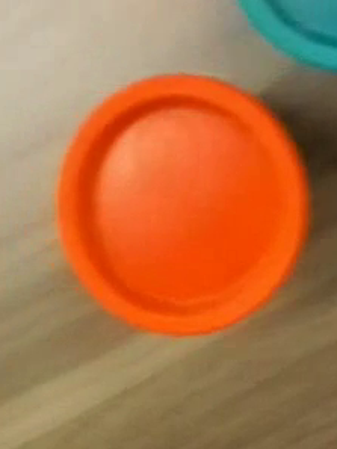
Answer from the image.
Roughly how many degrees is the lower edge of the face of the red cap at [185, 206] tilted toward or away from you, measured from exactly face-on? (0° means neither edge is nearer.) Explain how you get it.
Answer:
Normal (right, down, forward): x=-0.26, y=0.14, z=-0.96
Result: away by 7°
